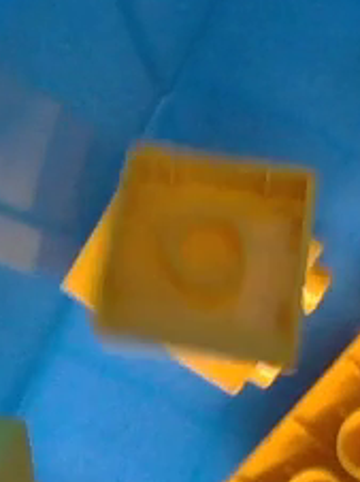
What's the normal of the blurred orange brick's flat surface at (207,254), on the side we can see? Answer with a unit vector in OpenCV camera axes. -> [-0.04, -0.11, -0.99]
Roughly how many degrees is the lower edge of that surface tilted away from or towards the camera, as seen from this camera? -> towards by 6°
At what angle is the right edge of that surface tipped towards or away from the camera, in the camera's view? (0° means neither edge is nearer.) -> 0°
